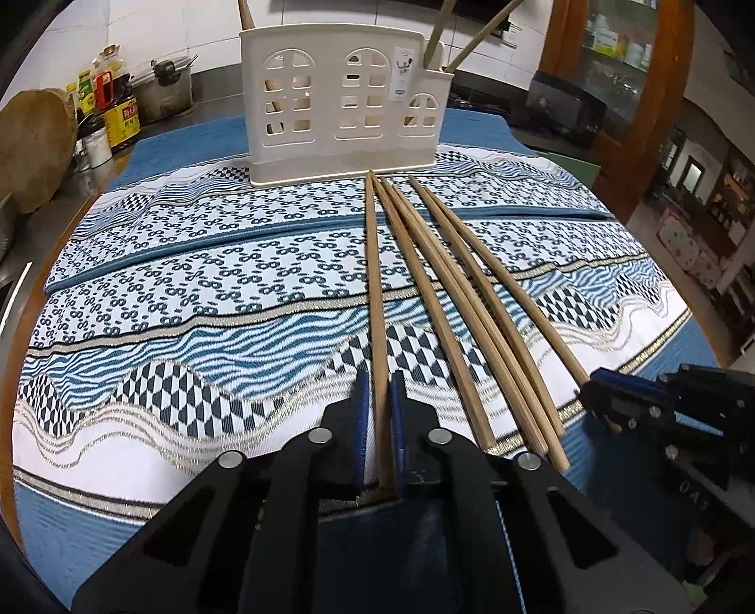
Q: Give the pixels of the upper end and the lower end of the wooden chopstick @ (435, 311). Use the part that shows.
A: (374, 177) and (488, 448)
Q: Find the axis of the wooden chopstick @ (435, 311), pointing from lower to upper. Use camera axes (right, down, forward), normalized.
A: x=-0.23, y=-0.79, z=0.57
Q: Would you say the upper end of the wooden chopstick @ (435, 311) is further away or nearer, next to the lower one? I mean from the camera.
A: further away
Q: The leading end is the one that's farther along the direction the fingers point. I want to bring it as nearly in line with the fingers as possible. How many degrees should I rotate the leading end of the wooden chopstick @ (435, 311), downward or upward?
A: turn it 38 deg downward
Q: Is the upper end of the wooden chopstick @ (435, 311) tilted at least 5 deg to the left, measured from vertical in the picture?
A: yep
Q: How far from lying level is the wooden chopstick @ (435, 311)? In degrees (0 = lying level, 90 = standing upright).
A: 0 deg
